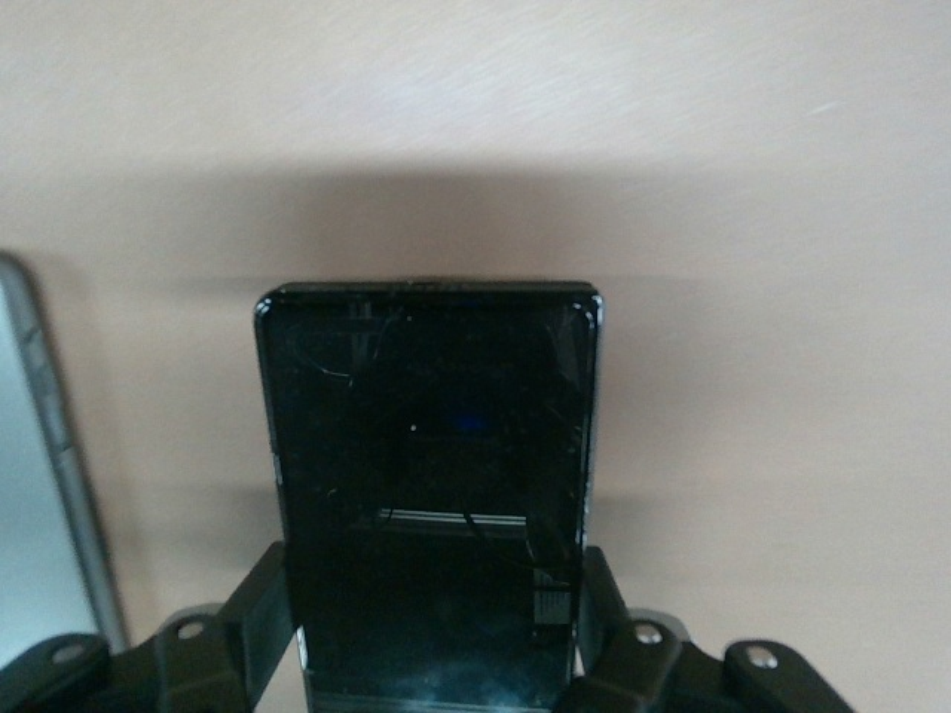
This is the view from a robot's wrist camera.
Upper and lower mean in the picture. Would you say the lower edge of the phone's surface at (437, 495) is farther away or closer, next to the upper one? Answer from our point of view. farther away
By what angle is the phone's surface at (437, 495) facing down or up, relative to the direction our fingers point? 10 deg down
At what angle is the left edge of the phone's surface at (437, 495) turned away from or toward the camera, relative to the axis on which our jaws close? 3 deg away from the camera
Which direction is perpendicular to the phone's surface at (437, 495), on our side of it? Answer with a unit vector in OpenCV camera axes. (-0.05, 0.29, -0.96)
